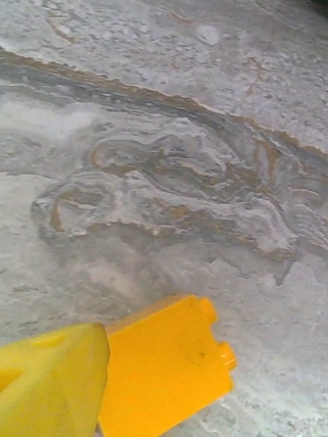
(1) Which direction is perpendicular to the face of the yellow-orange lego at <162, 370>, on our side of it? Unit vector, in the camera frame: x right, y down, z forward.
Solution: x=0.13, y=-0.15, z=-0.98
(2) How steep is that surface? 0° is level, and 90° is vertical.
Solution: 2°
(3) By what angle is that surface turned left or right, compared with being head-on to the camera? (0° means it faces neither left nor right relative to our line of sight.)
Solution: right by 8°
